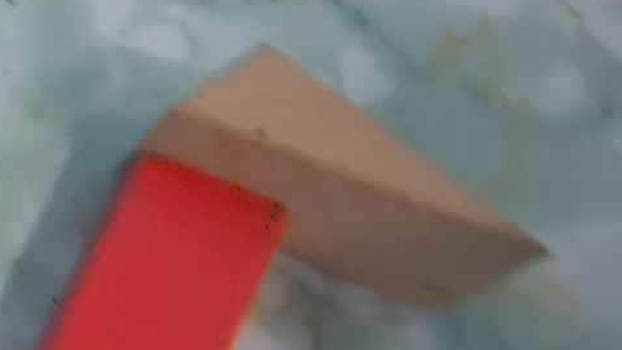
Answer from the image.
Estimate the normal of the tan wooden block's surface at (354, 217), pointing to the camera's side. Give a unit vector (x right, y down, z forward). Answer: [-0.09, 0.72, -0.68]
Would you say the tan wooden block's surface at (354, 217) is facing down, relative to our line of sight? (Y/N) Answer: Y
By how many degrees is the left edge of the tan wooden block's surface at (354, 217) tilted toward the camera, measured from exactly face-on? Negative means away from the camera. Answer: -8
